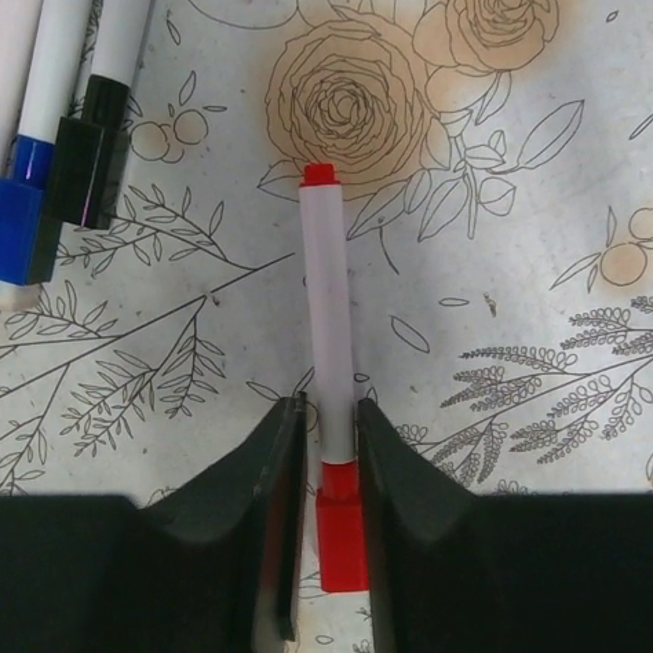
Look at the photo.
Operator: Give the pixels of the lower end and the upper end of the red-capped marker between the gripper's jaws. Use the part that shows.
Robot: (345,591) and (321,164)
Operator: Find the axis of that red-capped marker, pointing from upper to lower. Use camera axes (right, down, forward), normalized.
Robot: [0.06, 0.99, 0.09]
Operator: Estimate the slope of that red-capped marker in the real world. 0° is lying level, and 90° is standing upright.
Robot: 4°
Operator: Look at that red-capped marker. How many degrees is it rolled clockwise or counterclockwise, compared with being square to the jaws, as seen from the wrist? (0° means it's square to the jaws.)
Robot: 5° CCW
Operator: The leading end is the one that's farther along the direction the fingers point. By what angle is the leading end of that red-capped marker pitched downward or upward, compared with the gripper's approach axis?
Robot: 46° up
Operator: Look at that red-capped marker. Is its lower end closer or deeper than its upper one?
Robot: Deeper
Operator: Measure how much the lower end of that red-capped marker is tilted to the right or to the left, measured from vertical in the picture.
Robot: 3° right
